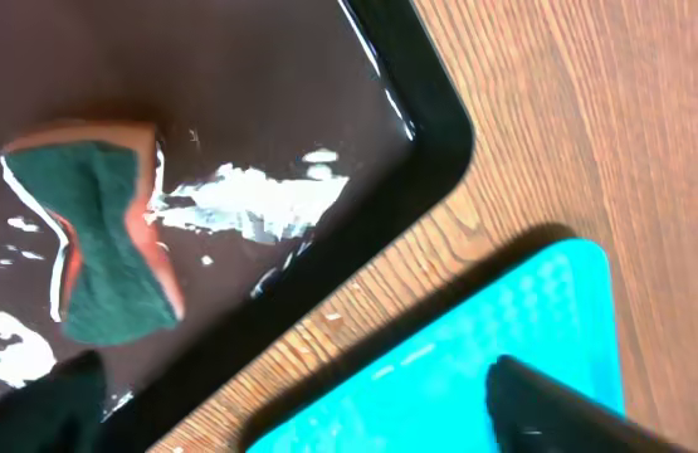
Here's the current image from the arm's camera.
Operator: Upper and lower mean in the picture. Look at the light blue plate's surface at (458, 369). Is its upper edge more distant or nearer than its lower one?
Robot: nearer
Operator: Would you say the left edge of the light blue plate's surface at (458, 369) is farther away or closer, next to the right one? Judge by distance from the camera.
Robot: closer
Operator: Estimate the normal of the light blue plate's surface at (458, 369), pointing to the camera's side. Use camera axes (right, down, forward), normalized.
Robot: x=0.40, y=0.40, z=-0.82
